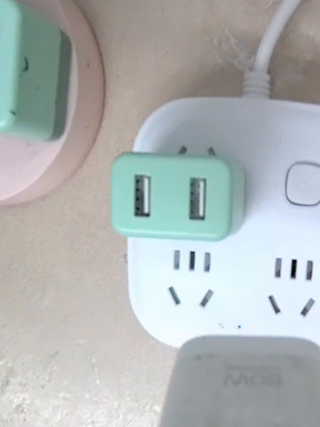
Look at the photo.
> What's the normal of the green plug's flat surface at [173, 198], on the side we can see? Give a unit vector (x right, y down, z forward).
(-0.22, 0.07, -0.97)
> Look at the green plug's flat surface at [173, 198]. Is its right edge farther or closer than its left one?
closer
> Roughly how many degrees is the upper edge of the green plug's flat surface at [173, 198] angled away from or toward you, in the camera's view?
3 degrees toward me
